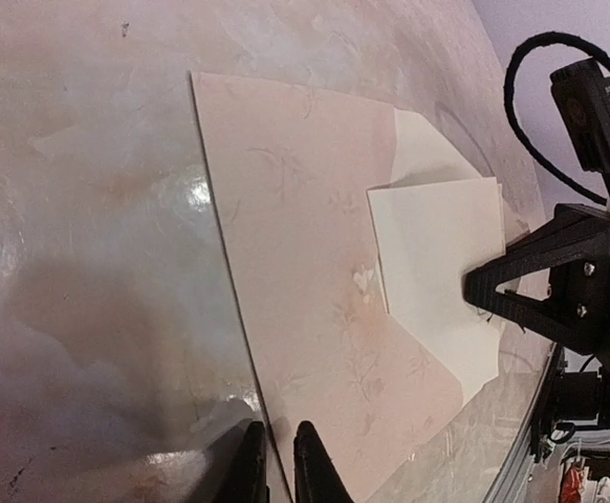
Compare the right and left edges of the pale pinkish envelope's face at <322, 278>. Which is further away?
Right.
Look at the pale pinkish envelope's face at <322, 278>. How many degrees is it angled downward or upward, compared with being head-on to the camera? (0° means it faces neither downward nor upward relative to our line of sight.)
Up by 7 deg.
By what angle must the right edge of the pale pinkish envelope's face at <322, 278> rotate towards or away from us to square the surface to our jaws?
Turn it towards us by 39 deg.
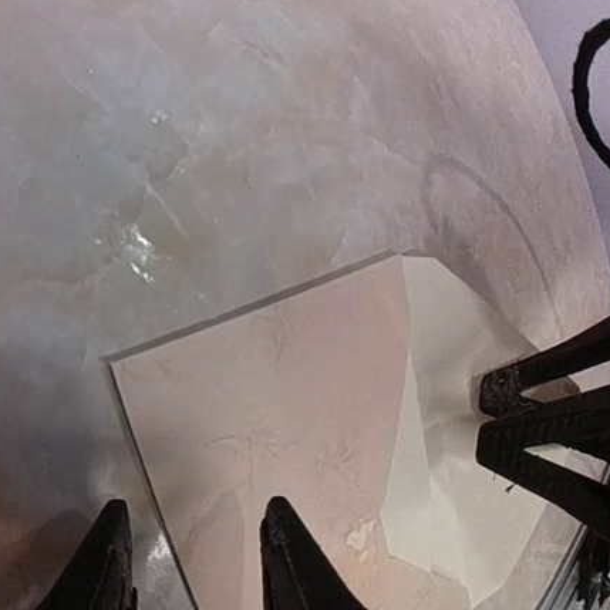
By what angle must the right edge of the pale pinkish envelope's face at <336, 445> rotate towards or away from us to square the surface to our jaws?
Turn it towards us by 31 deg.
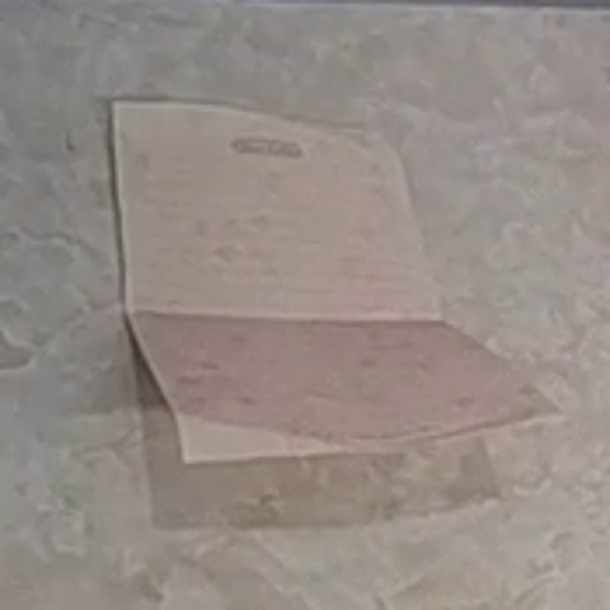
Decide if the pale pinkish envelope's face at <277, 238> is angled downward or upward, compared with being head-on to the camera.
Up.
